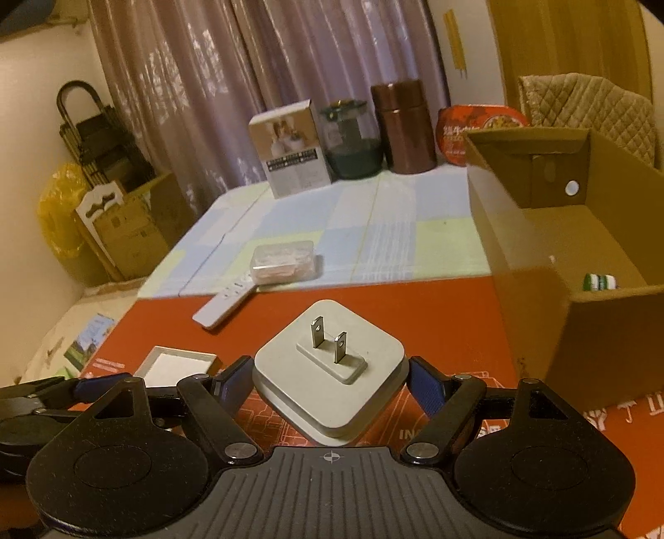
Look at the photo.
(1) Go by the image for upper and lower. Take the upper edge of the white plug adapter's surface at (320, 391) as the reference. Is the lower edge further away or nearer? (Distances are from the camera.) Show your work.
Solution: Normal (right, down, forward): [-0.08, -0.80, -0.59]
Result: nearer
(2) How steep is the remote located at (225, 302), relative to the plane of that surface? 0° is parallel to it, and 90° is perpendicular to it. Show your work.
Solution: Ends: right (252, 277); left (199, 326)
Axis, left to right (right, down, forward): [0.52, -0.57, 0.64]
Other normal: [-0.08, -0.80, -0.59]
Result: 2°
